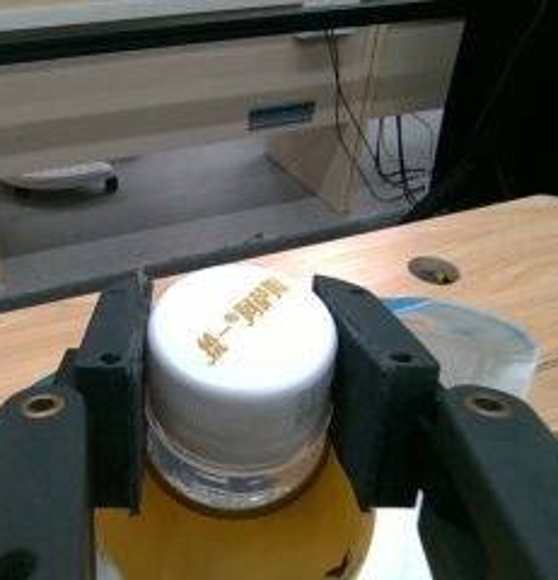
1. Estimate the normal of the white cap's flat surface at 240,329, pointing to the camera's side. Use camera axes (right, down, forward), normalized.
x=0.10, y=-0.76, z=-0.65
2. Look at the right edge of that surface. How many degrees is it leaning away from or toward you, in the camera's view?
Away from me by 4 degrees.
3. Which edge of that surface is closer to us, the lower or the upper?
The lower edge.
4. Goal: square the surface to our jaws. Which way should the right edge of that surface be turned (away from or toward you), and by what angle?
Turn it away from me by 2 degrees.
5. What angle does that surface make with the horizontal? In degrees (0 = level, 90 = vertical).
5 degrees.
